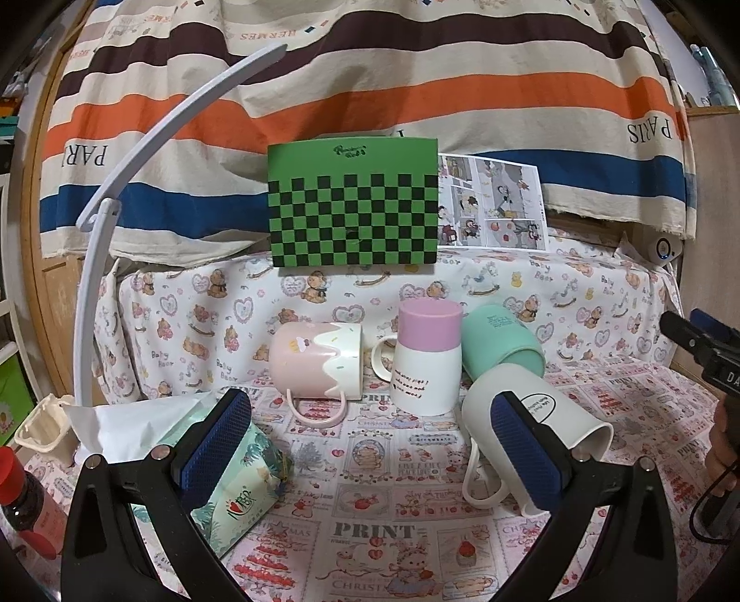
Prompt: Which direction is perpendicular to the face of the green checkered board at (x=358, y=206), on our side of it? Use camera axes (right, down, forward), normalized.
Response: (0.00, 0.34, -0.94)

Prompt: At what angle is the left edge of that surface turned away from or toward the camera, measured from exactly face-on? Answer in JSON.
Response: {"direction": "away", "degrees": 2}

